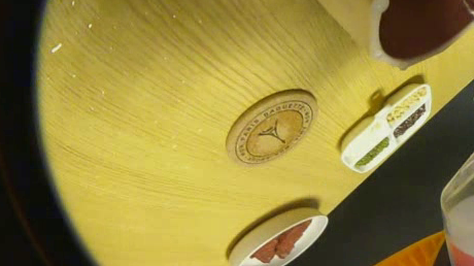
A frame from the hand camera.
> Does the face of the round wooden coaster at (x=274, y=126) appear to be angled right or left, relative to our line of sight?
right
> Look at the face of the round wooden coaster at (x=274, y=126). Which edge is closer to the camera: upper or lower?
the upper edge
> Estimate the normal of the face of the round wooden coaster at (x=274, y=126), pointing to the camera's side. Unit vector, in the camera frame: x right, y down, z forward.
x=0.52, y=0.60, z=-0.61
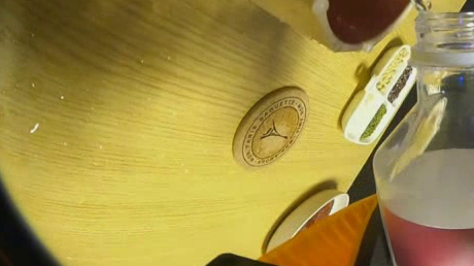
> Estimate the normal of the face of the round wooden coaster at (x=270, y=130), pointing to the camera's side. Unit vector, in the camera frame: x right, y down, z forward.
x=0.64, y=0.44, z=-0.63
